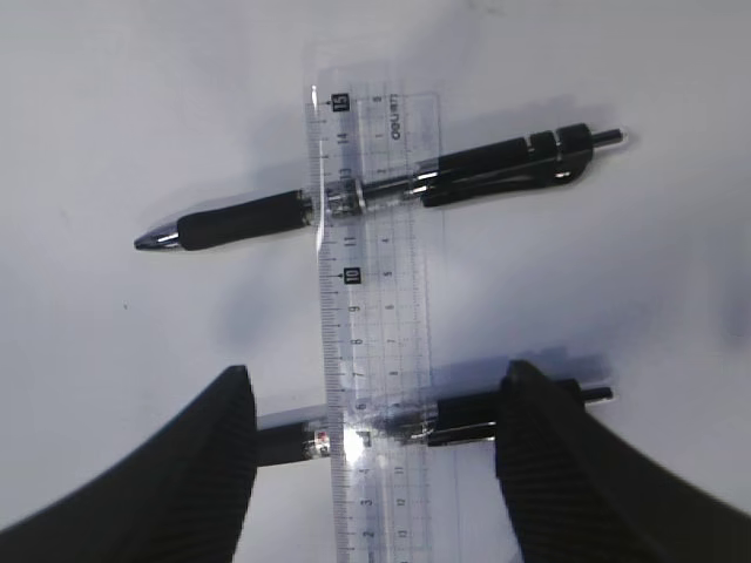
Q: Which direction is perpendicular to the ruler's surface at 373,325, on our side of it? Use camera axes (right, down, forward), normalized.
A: (-0.11, 0.15, -0.98)
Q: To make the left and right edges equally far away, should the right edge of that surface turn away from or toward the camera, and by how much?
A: Turn it away from the camera by 7°.
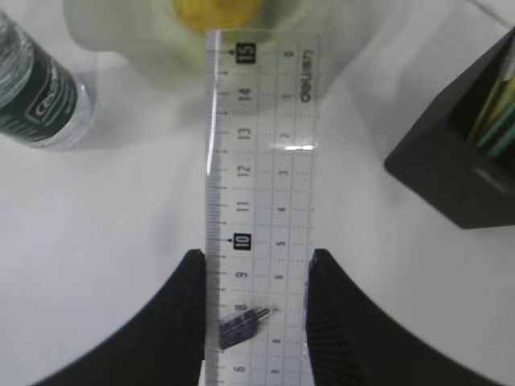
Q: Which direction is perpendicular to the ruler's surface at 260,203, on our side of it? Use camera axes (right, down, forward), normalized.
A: (-0.04, 0.24, -0.97)
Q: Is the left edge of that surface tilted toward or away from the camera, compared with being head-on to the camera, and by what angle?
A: Away by 2°.
